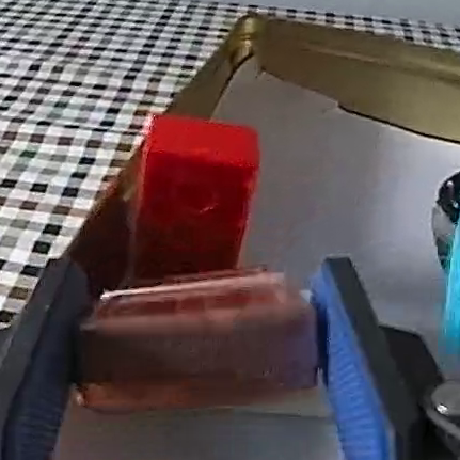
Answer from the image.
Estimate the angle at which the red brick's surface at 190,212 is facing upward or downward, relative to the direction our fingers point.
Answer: down by 13 degrees
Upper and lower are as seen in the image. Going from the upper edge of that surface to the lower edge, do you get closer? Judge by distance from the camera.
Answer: no
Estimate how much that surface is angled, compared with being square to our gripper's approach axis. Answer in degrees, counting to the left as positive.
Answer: 2
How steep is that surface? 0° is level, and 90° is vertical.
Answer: 88 degrees
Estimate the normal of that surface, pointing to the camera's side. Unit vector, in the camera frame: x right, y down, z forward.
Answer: x=0.01, y=0.62, z=-0.78
